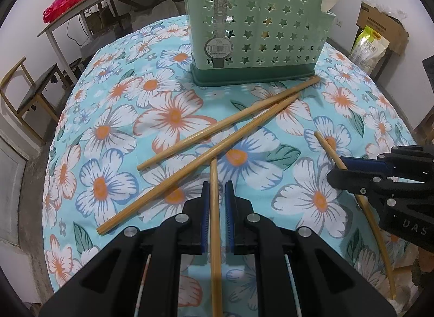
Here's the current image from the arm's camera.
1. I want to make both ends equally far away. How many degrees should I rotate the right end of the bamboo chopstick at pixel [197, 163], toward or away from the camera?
turn it toward the camera by 16 degrees
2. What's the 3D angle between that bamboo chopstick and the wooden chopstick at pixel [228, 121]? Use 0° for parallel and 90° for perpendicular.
6 degrees
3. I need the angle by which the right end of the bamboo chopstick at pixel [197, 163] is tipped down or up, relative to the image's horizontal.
up by 35 degrees
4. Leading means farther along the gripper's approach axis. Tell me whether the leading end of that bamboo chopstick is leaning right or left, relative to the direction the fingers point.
right
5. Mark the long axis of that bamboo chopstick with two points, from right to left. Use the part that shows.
[298, 93] and [97, 231]
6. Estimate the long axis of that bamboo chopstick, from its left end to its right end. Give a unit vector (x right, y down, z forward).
(0.79, -0.56, 0.26)
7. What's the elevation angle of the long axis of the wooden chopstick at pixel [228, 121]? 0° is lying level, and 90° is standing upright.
0 degrees
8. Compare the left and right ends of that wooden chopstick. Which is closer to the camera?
the left end
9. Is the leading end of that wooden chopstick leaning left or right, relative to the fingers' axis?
right
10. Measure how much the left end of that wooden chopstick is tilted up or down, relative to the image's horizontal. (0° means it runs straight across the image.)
down by 27 degrees
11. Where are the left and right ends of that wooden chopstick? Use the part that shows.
[137, 169] and [319, 78]
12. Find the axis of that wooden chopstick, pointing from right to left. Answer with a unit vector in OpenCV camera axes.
(-0.85, 0.48, -0.22)
